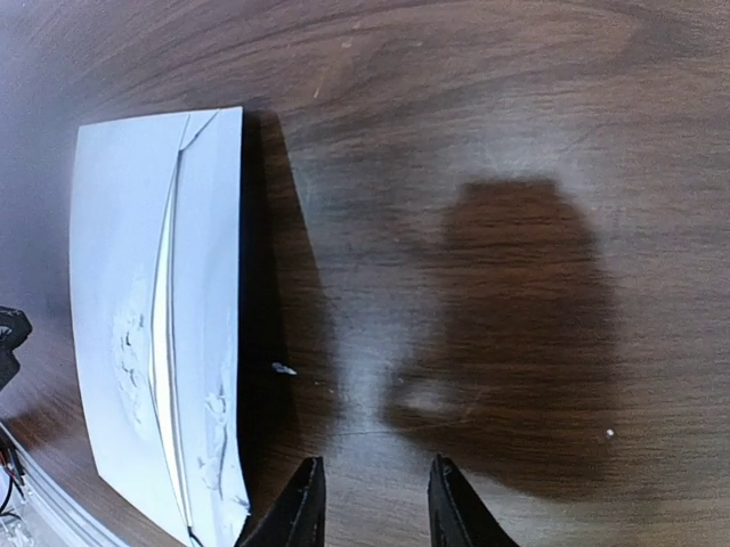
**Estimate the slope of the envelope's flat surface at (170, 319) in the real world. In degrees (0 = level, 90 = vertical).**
1 deg

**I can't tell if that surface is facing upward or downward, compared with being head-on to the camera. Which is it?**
down

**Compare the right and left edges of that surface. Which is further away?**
left

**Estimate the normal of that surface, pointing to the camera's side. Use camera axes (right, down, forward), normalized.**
[-0.37, 0.12, -0.92]

